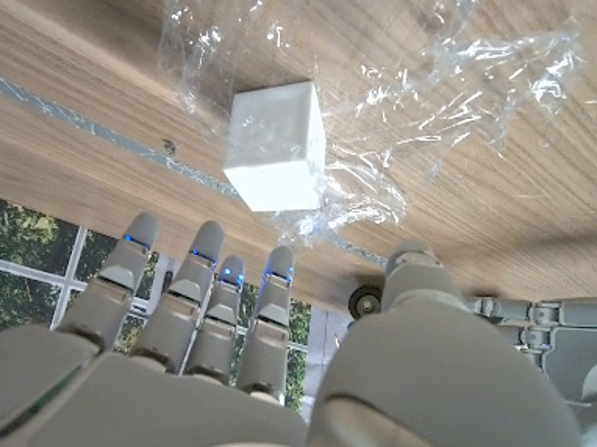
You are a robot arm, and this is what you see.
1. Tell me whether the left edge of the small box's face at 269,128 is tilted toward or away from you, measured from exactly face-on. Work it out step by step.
Normal (right, down, forward): [-0.19, -0.45, -0.87]
Result: Away from me
